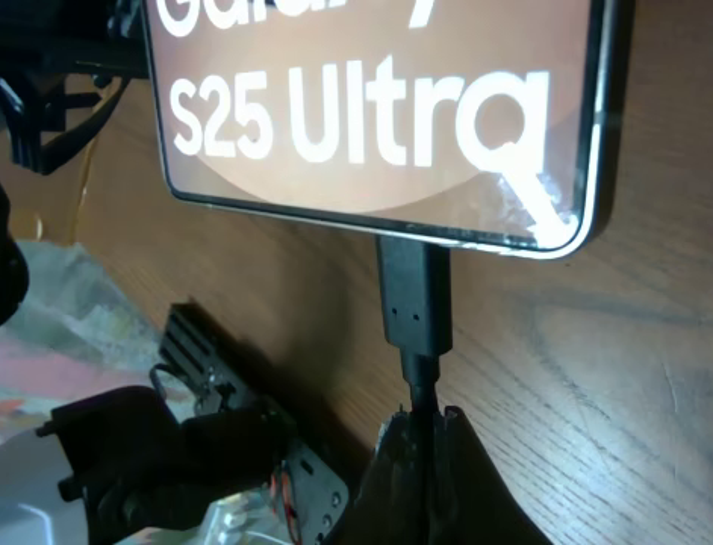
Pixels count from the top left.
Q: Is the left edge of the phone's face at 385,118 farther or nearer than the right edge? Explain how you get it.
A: Normal (right, down, forward): [-0.63, 0.22, -0.74]
Result: Farther
